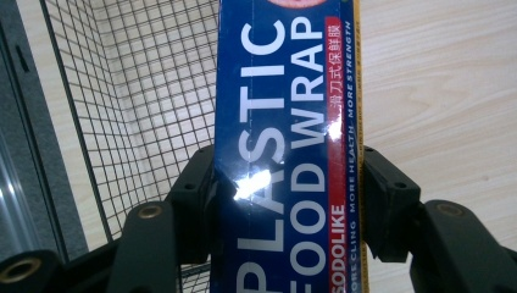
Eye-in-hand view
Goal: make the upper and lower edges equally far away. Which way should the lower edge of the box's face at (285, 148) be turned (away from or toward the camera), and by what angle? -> turn it away from the camera by 5°
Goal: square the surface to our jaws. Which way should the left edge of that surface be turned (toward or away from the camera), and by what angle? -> turn it toward the camera by 8°
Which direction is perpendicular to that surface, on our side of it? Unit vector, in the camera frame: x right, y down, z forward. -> [-0.14, -0.09, -0.99]
